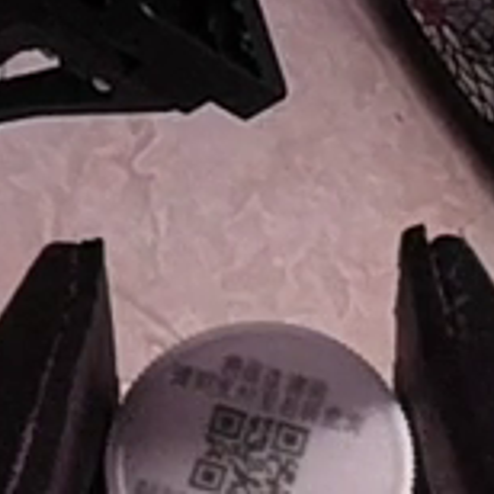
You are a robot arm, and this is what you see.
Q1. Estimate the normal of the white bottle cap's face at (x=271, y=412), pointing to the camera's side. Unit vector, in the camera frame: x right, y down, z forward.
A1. x=0.03, y=-0.28, z=-0.96

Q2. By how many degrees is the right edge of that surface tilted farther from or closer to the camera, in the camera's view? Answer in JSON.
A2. {"direction": "farther", "degrees": 3}

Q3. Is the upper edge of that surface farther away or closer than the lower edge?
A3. farther away

